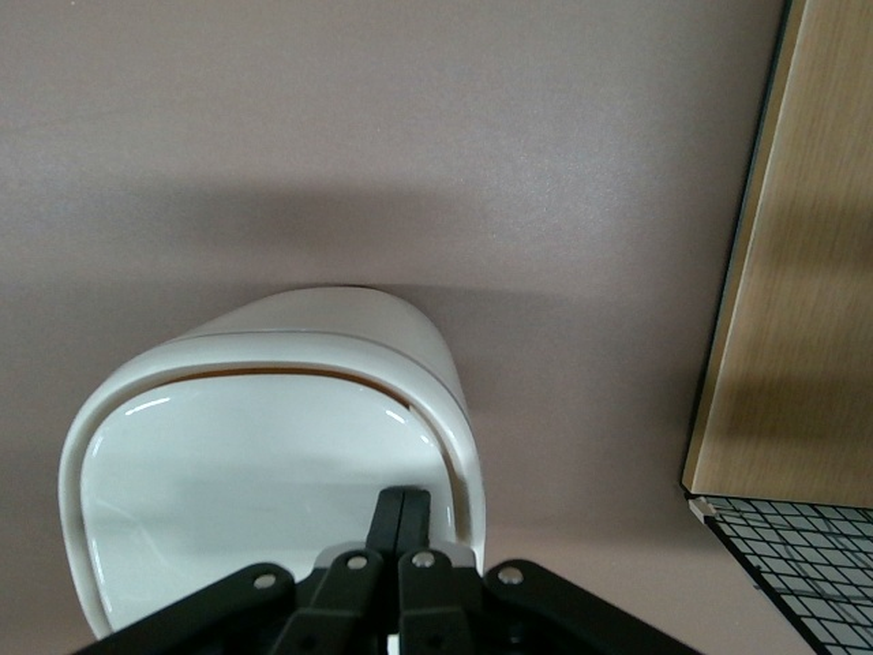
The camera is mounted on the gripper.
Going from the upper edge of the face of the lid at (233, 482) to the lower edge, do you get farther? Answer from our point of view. yes
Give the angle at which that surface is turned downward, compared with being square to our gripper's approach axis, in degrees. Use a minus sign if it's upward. 6
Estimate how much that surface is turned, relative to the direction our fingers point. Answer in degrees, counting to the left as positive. -1
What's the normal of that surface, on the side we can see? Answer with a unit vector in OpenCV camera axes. [0.01, 0.22, -0.98]
